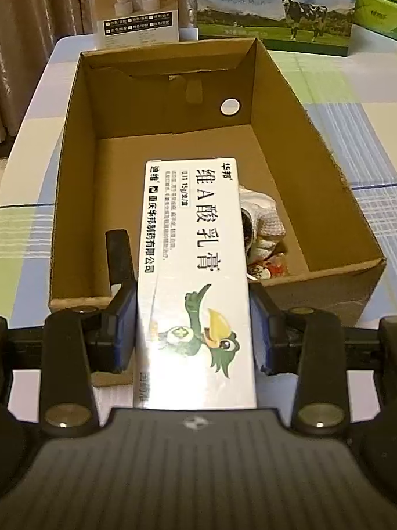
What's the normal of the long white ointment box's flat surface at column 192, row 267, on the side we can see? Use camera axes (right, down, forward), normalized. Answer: x=-0.03, y=-0.47, z=-0.88
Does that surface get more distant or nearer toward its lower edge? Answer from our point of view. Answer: nearer
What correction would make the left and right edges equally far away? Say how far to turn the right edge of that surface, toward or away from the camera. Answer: turn it away from the camera by 3 degrees
